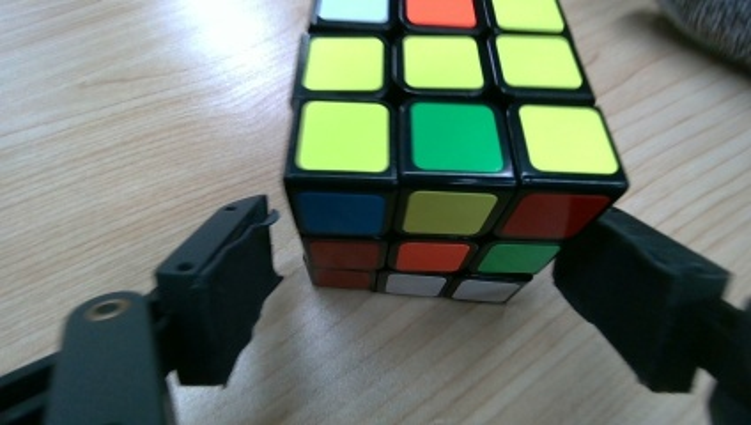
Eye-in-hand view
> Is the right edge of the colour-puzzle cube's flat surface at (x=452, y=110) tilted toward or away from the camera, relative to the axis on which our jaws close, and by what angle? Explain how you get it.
Normal (right, down, forward): (0.01, -0.45, -0.89)
Line between the fingertips: (1.00, 0.00, 0.00)
Result: 0 degrees
